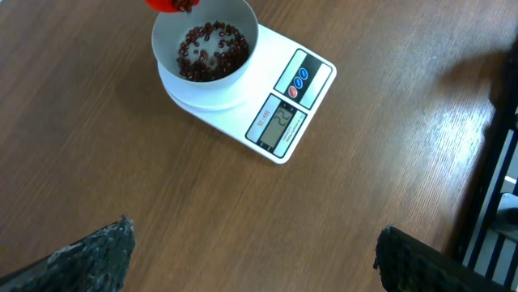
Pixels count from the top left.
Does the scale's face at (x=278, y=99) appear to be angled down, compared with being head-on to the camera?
No
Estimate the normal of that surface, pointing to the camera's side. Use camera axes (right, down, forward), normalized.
x=0.05, y=-0.14, z=-0.99
